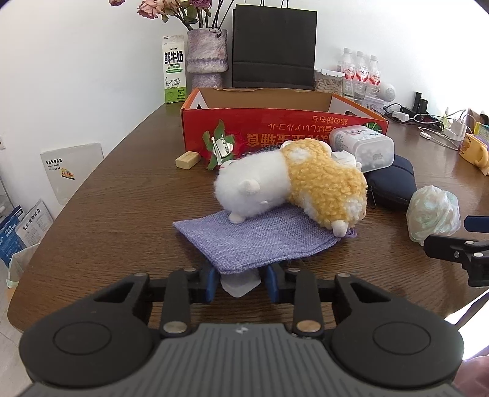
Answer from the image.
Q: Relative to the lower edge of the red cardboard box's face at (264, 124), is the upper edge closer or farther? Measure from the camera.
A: Closer.
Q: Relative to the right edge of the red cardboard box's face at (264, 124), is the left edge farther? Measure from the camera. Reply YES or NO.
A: NO
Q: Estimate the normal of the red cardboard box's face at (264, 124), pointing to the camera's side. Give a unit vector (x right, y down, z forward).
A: x=0.10, y=0.61, z=-0.78
